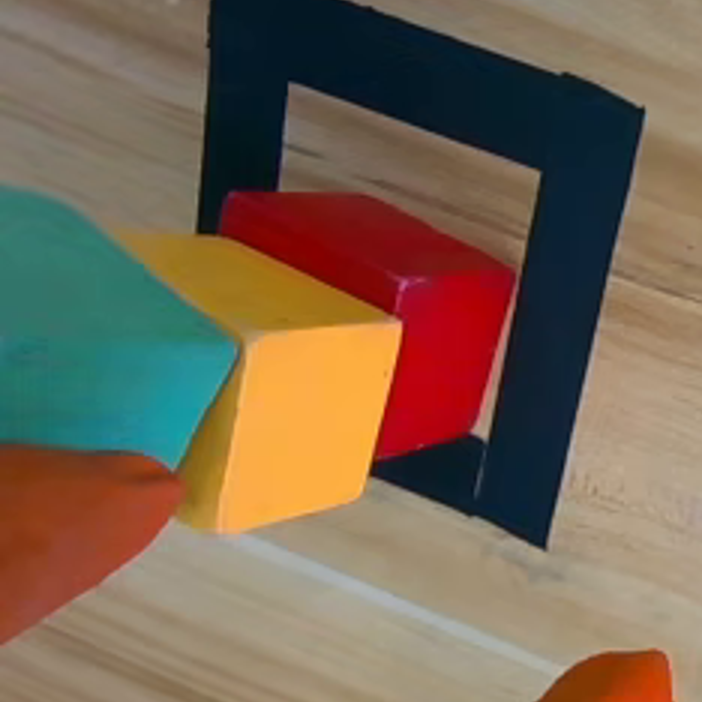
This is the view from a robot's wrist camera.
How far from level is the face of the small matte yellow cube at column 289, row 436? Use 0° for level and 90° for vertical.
86°
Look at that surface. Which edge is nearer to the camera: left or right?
the left edge
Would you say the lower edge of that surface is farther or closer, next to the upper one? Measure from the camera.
farther
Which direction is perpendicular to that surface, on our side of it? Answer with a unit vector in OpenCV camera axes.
[0.70, 0.41, -0.59]
